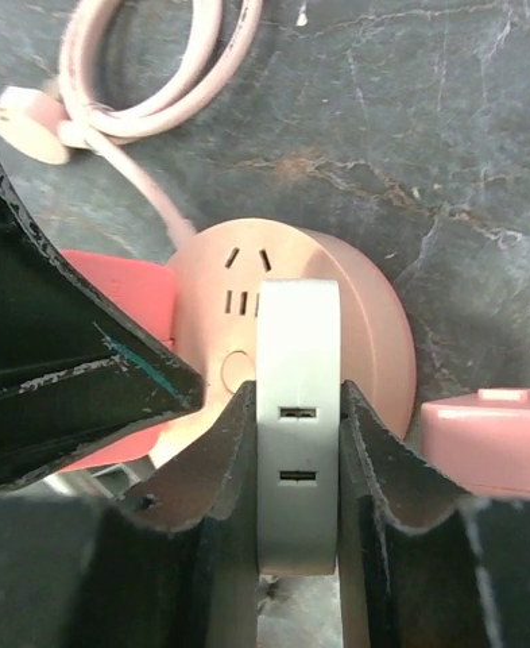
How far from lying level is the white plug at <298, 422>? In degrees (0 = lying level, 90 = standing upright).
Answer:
3 deg
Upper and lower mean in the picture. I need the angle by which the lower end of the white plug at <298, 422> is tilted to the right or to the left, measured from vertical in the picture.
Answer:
0 deg
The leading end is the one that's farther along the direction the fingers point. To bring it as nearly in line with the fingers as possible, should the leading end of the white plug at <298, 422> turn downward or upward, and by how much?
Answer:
Turn it 39 deg down
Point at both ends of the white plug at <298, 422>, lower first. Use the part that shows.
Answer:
<298, 575> and <298, 279>
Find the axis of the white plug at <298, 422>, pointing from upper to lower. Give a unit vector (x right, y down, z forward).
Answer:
[0.00, 1.00, 0.00]
